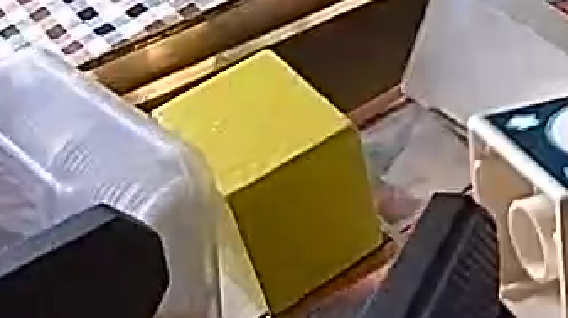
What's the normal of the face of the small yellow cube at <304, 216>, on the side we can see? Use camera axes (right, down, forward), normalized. [0.52, 0.47, -0.72]
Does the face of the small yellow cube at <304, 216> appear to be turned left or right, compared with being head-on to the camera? right
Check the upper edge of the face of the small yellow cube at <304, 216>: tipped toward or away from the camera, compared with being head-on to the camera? toward
